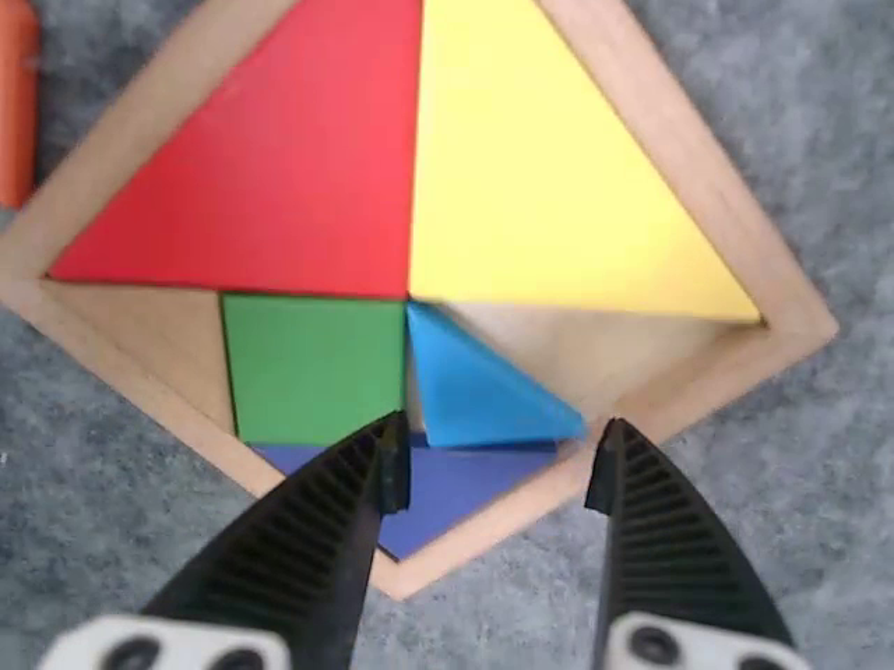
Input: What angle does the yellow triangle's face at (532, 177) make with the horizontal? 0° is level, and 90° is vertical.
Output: 1 degree.
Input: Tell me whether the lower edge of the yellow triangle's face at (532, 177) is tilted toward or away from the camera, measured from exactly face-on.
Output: Away.
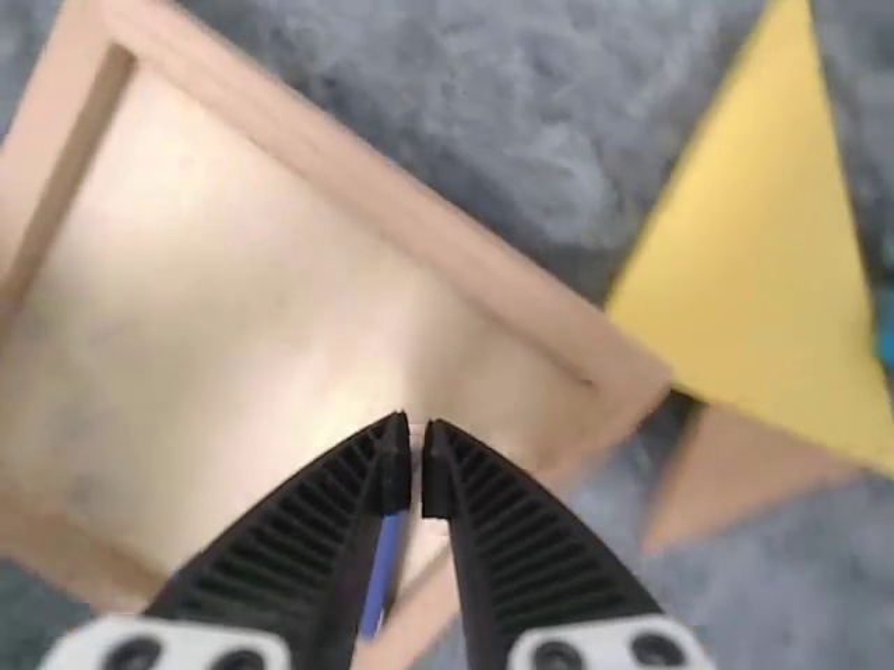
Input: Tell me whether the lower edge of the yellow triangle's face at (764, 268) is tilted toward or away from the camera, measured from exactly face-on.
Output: Away.
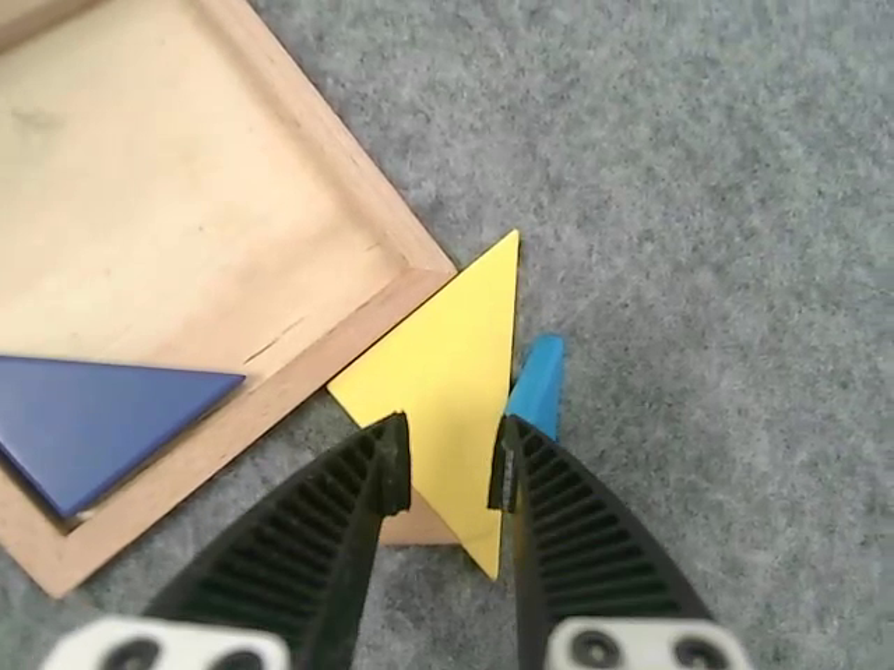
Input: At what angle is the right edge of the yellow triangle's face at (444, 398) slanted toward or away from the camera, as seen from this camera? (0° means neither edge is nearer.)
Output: 13 degrees away.
